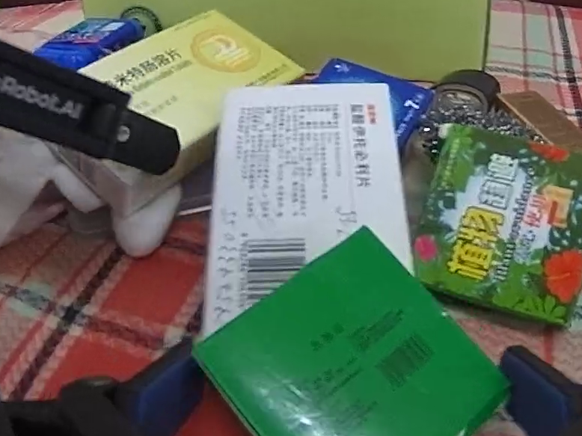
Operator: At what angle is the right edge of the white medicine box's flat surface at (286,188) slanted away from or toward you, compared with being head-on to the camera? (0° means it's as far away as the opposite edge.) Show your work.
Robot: Normal (right, down, forward): x=-0.04, y=-0.60, z=-0.80
Result: 3° toward me.
